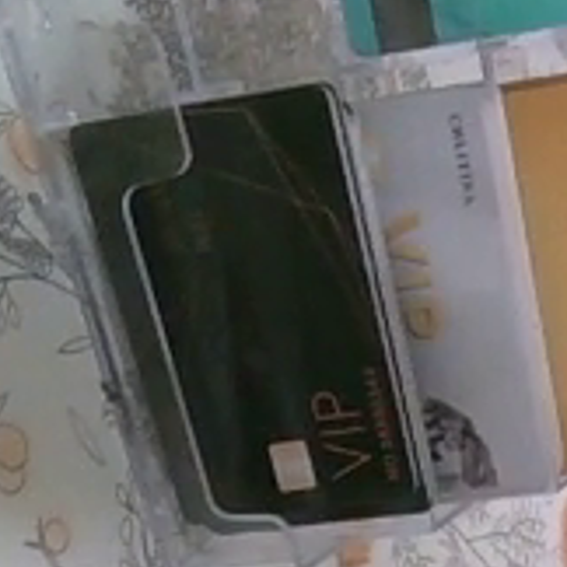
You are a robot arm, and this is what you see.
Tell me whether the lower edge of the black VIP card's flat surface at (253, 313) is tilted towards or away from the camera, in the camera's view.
away from the camera
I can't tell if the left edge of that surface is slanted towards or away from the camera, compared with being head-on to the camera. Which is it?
away from the camera
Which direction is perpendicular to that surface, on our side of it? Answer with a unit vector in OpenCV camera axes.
[-0.21, 0.18, -0.96]
